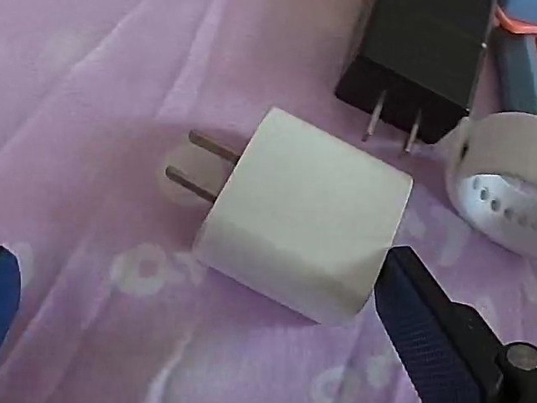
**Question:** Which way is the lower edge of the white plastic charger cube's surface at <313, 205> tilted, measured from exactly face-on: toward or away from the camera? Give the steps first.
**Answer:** Normal (right, down, forward): x=0.17, y=-0.22, z=-0.96
Result: toward

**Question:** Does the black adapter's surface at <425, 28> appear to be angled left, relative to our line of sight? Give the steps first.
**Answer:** Normal (right, down, forward): x=0.15, y=-0.22, z=-0.96
Result: no

